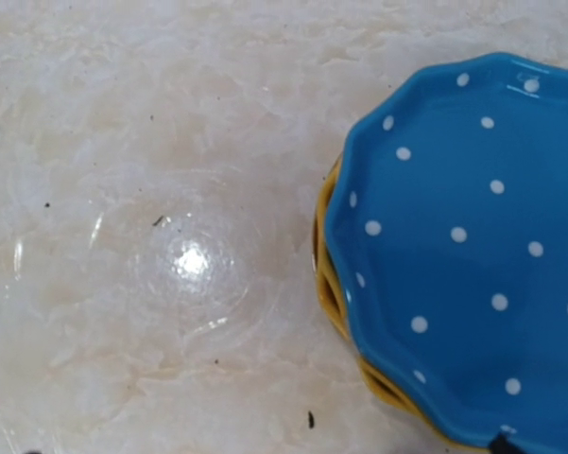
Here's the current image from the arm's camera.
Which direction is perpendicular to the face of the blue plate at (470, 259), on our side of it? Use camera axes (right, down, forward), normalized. (-0.04, -0.37, -0.93)
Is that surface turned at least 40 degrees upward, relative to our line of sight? no
